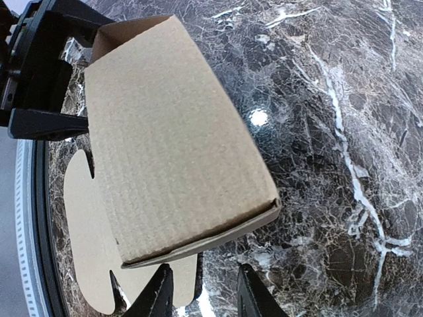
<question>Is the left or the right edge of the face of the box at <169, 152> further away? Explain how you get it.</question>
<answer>Normal (right, down, forward): x=-0.20, y=-0.29, z=-0.94
Result: The left edge.</answer>
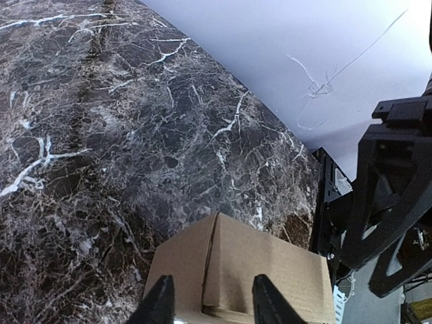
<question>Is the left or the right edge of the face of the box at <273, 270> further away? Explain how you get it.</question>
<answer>Normal (right, down, forward): x=0.54, y=-0.60, z=-0.59
Result: The right edge.</answer>
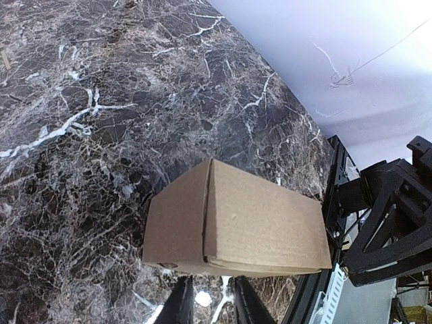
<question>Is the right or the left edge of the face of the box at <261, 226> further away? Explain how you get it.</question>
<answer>Normal (right, down, forward): x=0.56, y=-0.43, z=-0.71
Result: The right edge.</answer>
